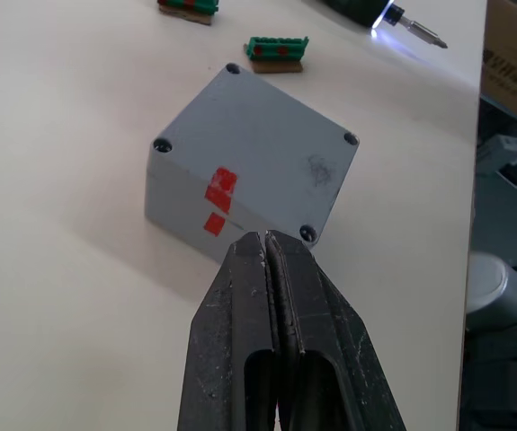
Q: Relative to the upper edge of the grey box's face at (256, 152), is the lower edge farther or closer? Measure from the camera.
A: Closer.
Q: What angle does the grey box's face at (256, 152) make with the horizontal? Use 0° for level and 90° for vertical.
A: 1°.
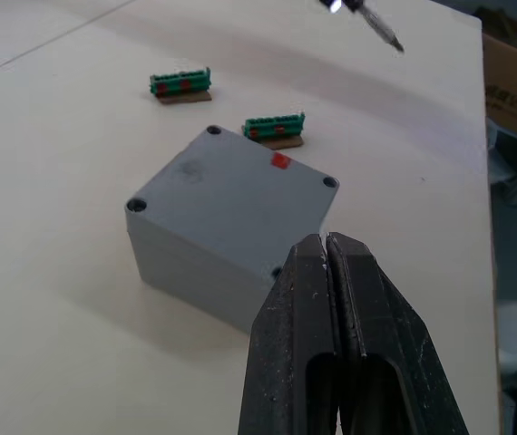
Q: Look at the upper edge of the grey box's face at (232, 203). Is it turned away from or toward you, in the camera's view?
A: Away.
